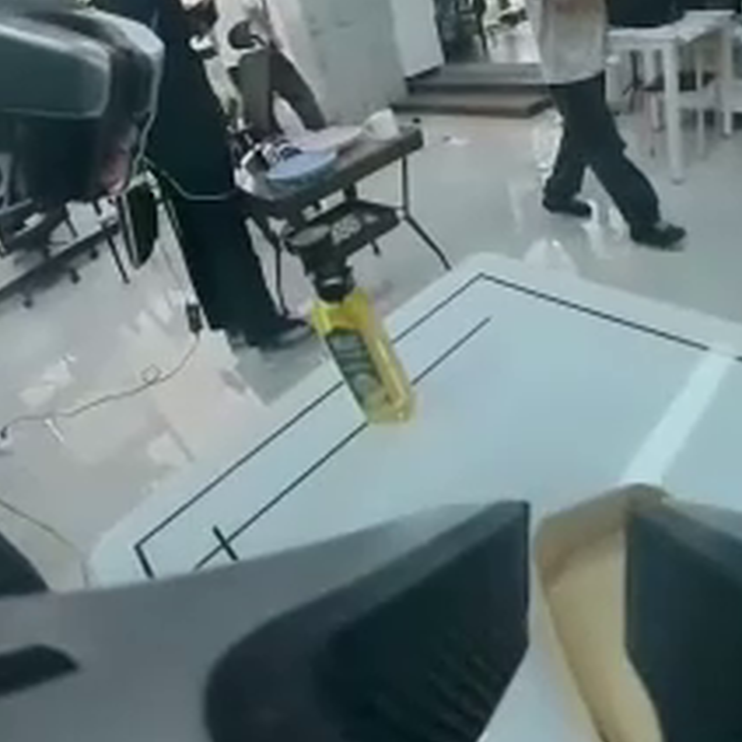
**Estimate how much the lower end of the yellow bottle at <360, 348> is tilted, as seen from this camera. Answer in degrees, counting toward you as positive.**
-32

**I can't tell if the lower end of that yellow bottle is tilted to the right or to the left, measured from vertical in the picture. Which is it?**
To the right.

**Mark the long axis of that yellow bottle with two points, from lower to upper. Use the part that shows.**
<399, 422> and <323, 273>

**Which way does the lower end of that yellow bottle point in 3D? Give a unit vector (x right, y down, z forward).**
x=0.38, y=0.74, z=0.56

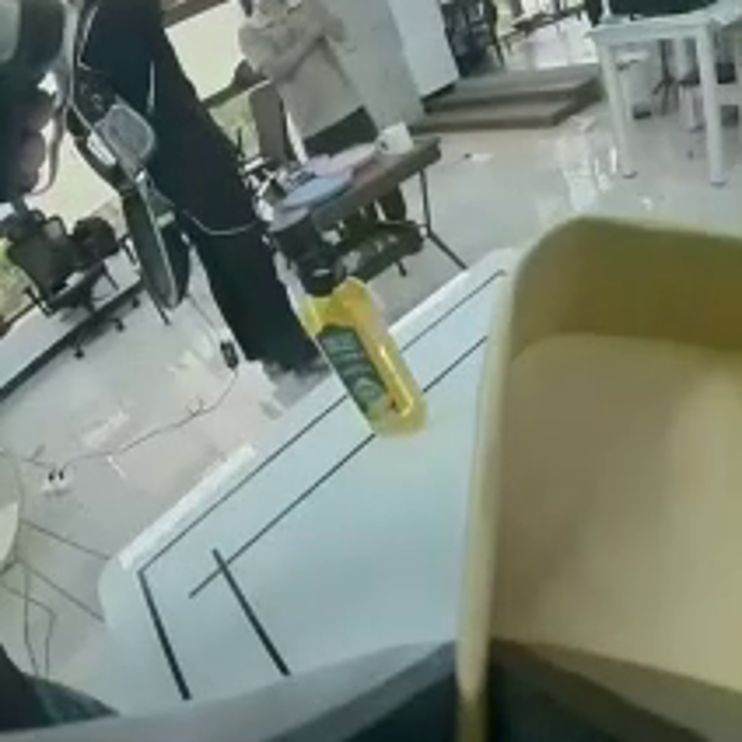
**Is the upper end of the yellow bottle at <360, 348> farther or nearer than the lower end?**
Nearer.

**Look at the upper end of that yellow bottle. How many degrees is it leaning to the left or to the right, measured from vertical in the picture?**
To the left by 31°.

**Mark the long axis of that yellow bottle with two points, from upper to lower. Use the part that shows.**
<309, 262> and <410, 433>

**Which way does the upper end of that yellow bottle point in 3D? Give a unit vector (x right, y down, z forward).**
x=-0.45, y=-0.75, z=-0.49

